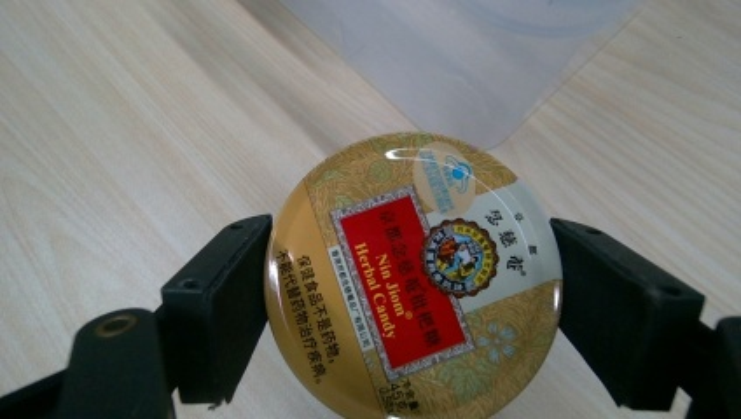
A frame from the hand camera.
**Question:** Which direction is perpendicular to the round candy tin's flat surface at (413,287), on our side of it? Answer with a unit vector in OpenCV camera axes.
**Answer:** [0.01, -0.20, -0.98]

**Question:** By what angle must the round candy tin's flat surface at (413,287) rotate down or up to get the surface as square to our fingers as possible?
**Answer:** turn it 29 degrees down

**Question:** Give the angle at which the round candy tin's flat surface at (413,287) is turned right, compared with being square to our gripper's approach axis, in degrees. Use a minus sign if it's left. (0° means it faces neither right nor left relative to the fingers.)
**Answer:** 0

